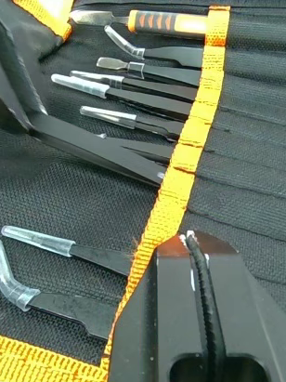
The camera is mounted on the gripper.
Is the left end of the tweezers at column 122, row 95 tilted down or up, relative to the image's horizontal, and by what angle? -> 15° up
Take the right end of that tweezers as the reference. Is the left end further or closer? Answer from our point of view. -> Further
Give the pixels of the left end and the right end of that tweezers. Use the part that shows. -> column 51, row 77 and column 189, row 113
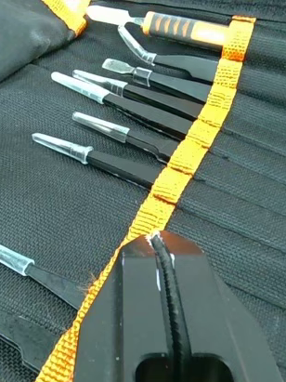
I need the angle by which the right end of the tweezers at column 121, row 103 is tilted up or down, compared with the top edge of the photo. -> 23° down
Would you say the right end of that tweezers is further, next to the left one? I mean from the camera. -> Nope
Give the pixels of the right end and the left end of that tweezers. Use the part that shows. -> column 188, row 132 and column 51, row 74
